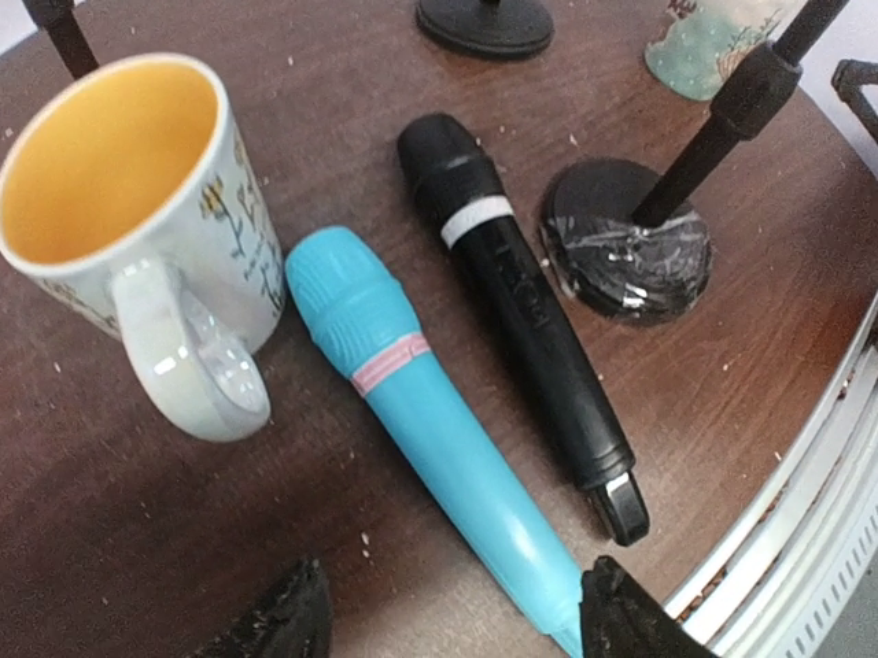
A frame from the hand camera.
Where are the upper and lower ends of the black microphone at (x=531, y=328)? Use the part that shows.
(x=416, y=120) and (x=634, y=542)
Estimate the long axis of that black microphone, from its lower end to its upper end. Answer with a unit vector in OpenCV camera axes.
[-0.43, -0.88, 0.19]
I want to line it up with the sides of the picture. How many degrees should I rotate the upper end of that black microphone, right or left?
Turn it right by 27°
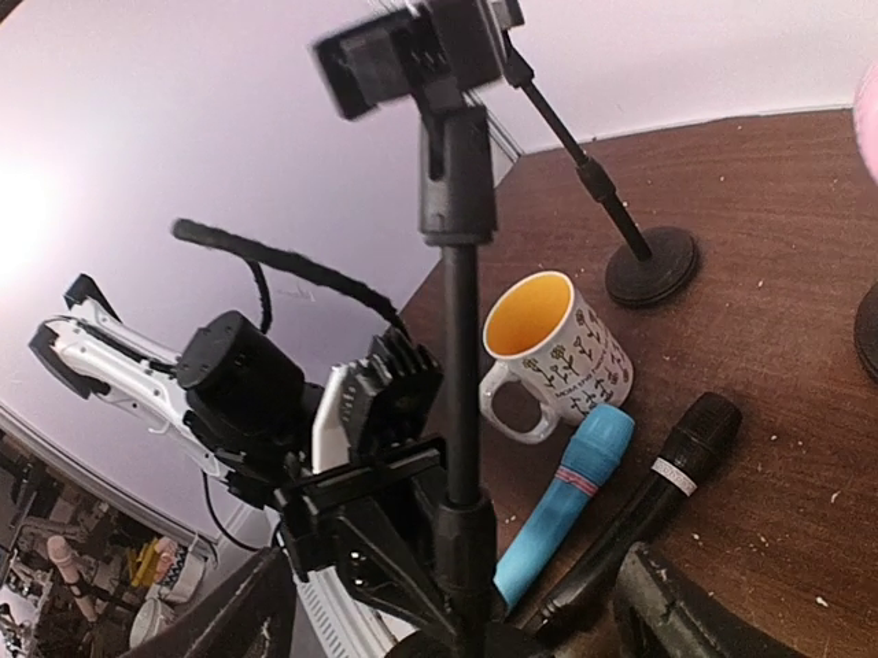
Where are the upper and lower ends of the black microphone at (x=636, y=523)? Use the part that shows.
(x=724, y=397) and (x=532, y=637)
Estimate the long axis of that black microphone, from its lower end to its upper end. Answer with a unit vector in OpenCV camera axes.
[0.60, -0.80, 0.00]
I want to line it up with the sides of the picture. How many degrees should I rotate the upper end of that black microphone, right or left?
Turn it left by 39°
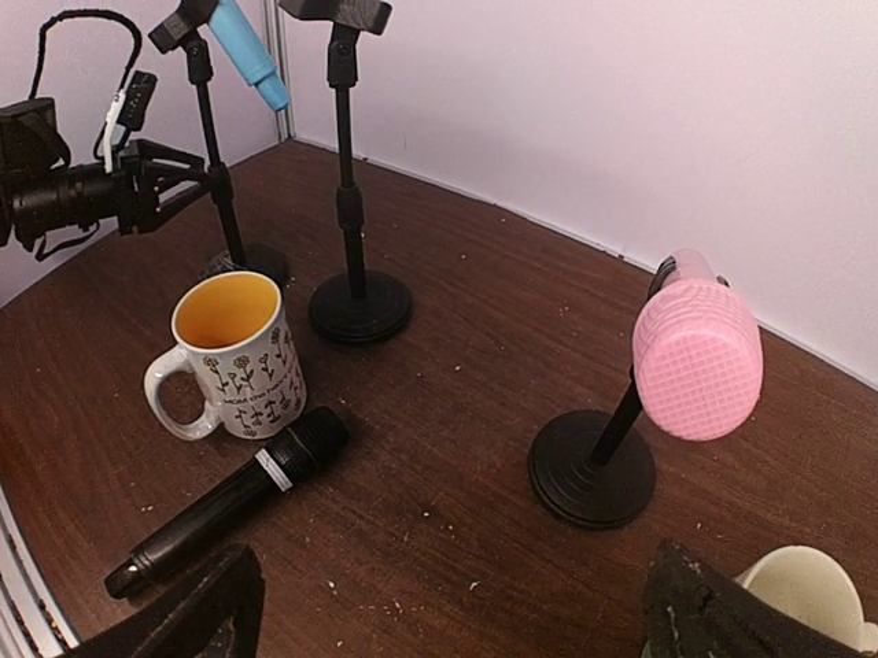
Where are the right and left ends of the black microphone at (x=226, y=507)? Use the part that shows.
(x=341, y=420) and (x=109, y=594)
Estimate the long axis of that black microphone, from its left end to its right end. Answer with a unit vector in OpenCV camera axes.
[0.72, -0.53, 0.45]
